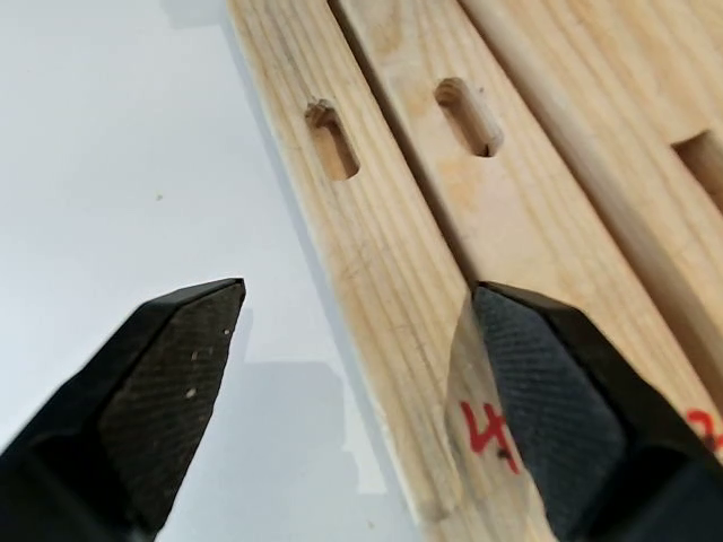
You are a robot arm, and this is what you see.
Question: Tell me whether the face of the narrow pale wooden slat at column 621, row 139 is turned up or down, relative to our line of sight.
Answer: Up

